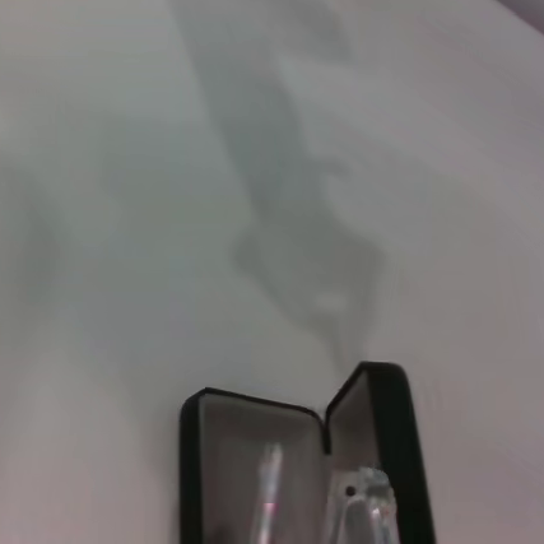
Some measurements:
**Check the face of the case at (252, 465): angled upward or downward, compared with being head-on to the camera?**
Upward.

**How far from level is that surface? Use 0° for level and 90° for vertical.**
4 degrees.

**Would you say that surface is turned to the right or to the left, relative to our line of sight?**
To the right.

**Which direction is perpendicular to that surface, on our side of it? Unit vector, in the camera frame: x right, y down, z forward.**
x=0.52, y=-0.40, z=-0.75

